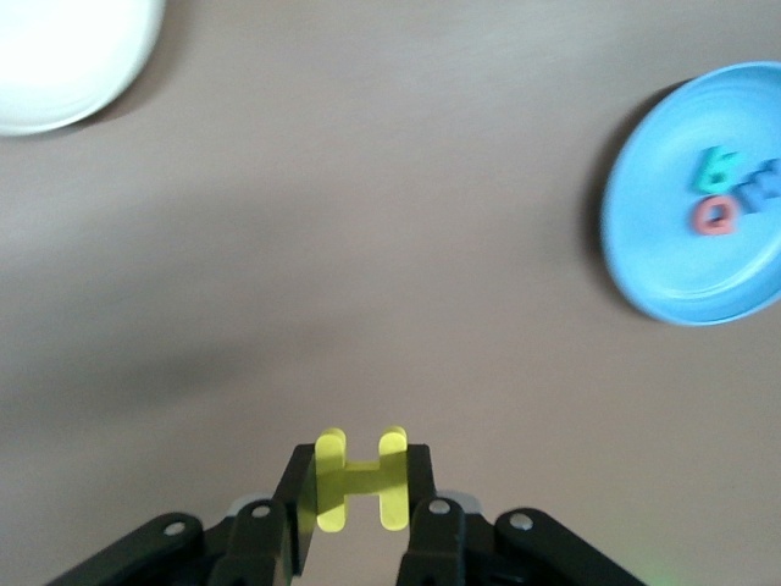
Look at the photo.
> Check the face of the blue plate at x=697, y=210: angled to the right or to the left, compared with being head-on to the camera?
to the right
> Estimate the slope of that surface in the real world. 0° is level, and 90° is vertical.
1°
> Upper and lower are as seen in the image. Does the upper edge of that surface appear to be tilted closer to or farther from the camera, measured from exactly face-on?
closer to the camera
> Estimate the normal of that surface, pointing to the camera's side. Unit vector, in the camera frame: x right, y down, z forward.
[0.09, 0.29, -0.95]
